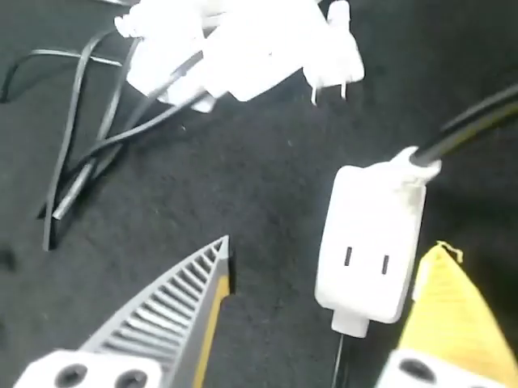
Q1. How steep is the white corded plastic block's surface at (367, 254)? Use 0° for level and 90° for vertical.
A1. 5°

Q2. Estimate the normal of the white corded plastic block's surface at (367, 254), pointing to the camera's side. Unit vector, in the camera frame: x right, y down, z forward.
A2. (-0.39, -0.16, -0.91)

